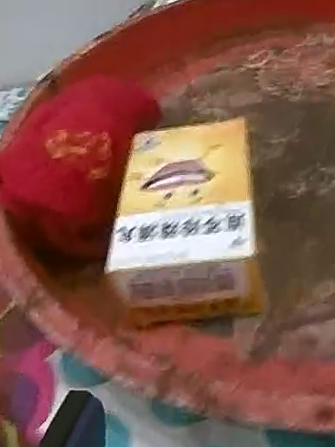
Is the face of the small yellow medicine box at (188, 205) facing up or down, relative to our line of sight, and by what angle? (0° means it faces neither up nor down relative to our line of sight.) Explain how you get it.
Normal (right, down, forward): [-0.21, -0.74, -0.64]
Result: 50 degrees up
